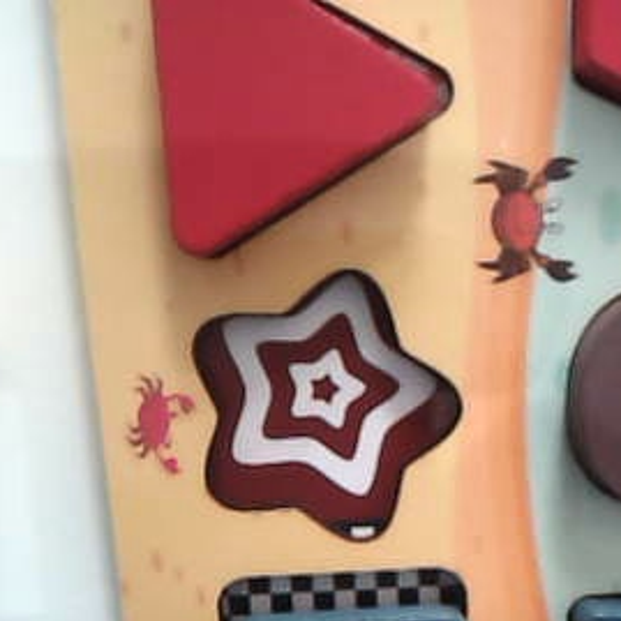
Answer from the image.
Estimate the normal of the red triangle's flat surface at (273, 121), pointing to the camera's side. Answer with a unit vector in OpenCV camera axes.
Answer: x=-0.06, y=0.02, z=-1.00
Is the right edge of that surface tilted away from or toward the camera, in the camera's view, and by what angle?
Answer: Toward by 5 degrees.
